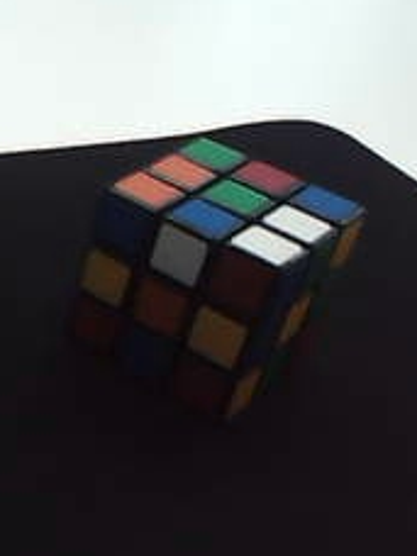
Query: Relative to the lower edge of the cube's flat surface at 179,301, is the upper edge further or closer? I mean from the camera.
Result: Closer.
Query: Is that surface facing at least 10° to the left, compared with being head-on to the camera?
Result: Yes.
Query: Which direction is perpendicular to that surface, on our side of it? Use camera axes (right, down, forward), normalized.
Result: x=-0.46, y=0.34, z=-0.82
